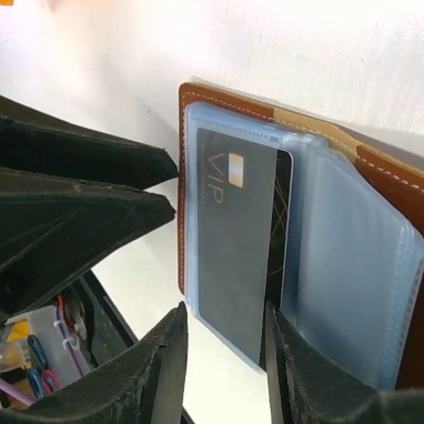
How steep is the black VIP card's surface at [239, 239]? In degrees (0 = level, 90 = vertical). 1°
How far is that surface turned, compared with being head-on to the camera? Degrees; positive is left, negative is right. 56
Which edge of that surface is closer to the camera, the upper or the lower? The upper edge
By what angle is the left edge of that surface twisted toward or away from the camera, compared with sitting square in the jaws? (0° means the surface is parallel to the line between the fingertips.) Away from the camera by 54°
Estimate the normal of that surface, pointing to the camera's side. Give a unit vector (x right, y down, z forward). [-0.84, 0.19, -0.50]
